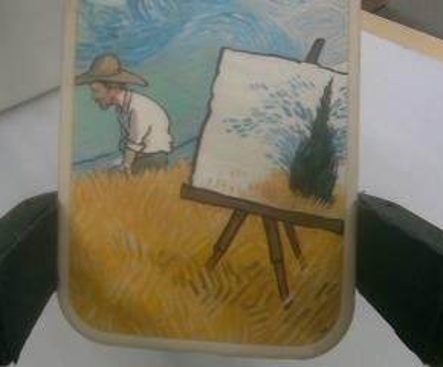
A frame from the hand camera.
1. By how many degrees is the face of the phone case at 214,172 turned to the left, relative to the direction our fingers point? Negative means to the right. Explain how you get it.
Normal (right, down, forward): (0.13, 0.01, -0.99)
Fingers: (-0.14, -0.31, 0.94)
Result: 1
